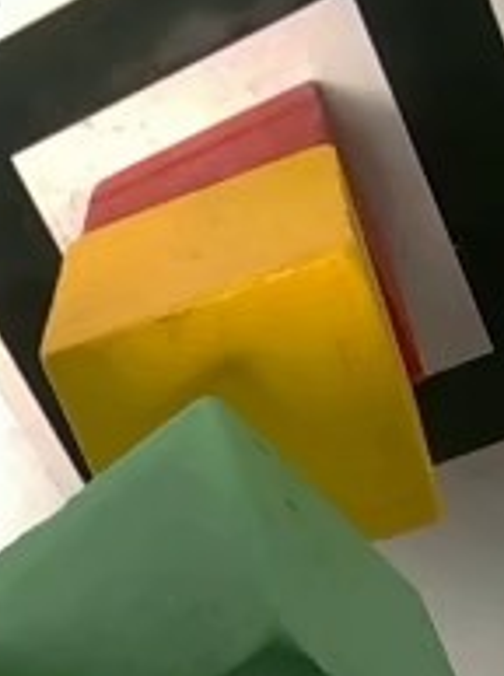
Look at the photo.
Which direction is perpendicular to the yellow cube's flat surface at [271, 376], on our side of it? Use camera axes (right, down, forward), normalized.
[0.02, 0.42, -0.91]
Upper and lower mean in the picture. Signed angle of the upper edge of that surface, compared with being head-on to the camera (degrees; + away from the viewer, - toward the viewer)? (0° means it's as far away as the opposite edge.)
-27
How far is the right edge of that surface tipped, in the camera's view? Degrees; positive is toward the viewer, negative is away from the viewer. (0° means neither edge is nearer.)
-2
